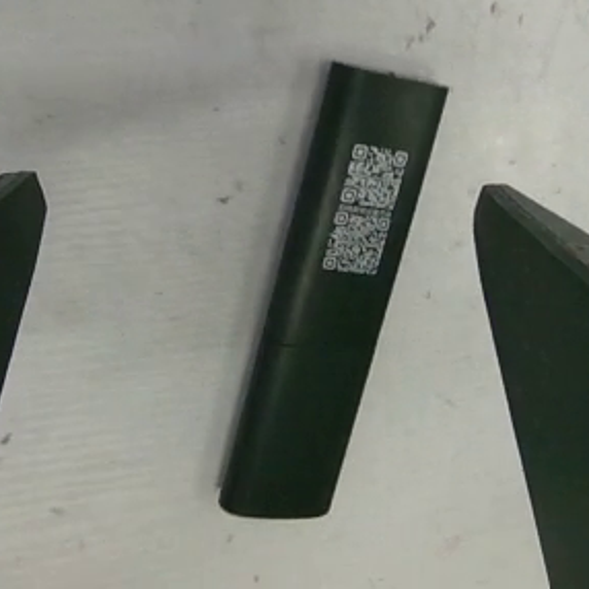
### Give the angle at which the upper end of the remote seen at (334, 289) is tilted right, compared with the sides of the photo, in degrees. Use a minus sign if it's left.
14

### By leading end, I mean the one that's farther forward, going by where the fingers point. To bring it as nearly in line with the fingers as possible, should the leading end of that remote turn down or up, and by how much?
Turn it 48° down

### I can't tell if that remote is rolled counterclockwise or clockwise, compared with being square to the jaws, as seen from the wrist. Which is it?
Clockwise

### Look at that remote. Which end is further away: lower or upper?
Lower

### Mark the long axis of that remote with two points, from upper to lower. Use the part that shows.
(389, 73) and (273, 526)

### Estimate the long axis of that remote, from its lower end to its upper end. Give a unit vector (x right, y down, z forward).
(0.23, -0.90, -0.36)

